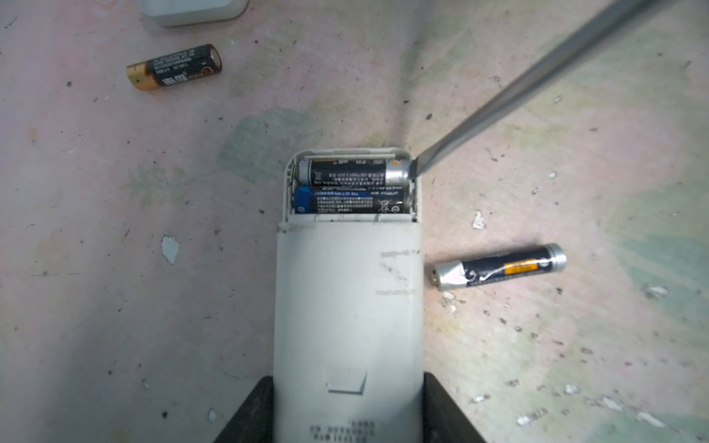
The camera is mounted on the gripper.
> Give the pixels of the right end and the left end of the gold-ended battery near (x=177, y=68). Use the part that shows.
(x=220, y=56) and (x=130, y=82)
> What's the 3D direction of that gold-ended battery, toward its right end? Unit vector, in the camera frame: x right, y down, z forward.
[0.98, -0.16, -0.08]
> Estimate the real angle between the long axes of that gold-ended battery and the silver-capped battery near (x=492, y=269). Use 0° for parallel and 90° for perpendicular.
4°
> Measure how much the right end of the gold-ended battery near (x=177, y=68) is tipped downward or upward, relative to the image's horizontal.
16° up
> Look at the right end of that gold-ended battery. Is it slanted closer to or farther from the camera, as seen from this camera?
closer
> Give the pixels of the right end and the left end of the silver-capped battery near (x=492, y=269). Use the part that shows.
(x=565, y=254) and (x=433, y=281)
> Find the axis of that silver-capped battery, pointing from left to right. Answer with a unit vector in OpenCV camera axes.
[0.97, -0.23, -0.09]
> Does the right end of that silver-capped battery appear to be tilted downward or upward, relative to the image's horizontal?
up
